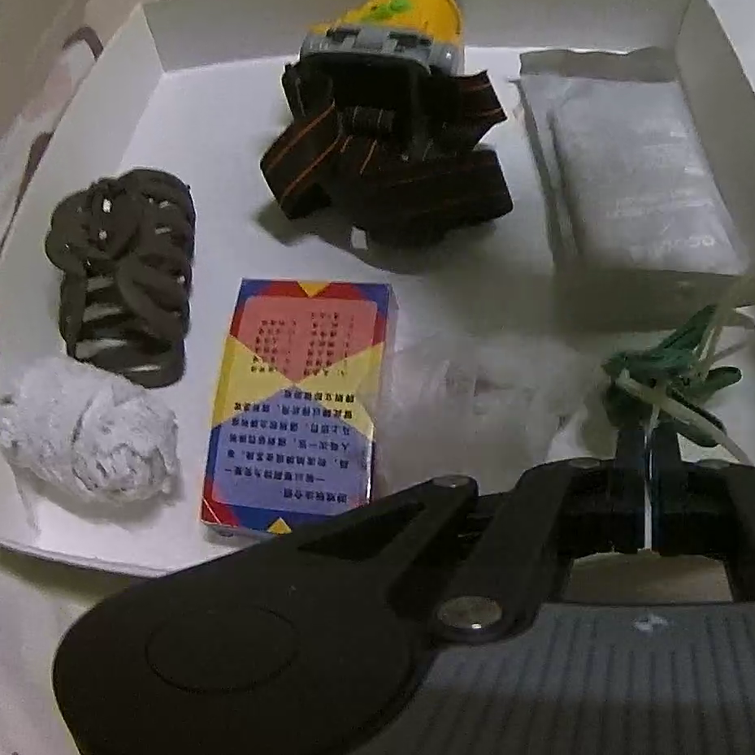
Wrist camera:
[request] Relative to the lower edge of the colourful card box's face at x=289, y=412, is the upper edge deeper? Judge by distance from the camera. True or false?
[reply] true
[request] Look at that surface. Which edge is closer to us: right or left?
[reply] right
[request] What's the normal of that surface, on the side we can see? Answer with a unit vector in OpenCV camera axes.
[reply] (-0.19, -0.40, -0.90)
